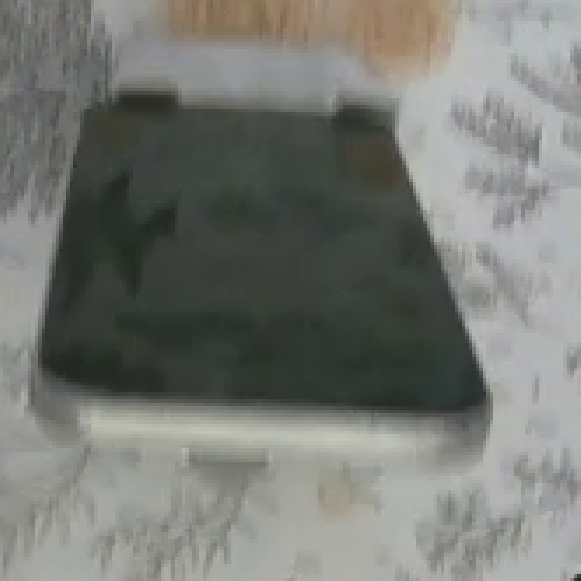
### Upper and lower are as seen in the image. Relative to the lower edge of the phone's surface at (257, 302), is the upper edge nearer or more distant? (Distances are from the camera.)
More distant.

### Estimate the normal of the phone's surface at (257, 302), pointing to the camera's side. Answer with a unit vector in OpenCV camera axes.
(0.10, -0.91, -0.41)

